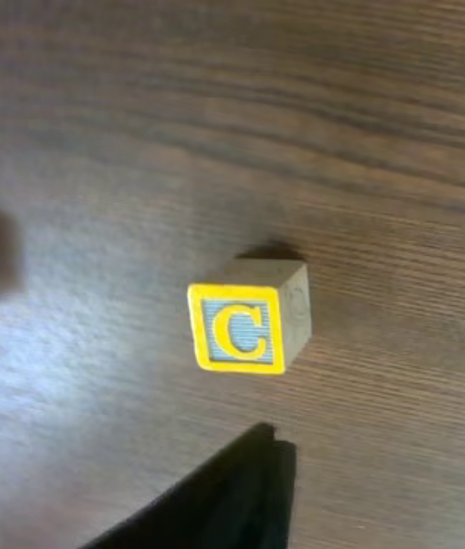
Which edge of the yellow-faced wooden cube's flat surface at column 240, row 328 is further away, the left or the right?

Left

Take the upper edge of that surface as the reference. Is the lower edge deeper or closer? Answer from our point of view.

Deeper

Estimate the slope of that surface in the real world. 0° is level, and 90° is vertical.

2°

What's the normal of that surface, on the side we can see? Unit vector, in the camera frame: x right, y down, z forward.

[-0.41, 0.34, -0.85]

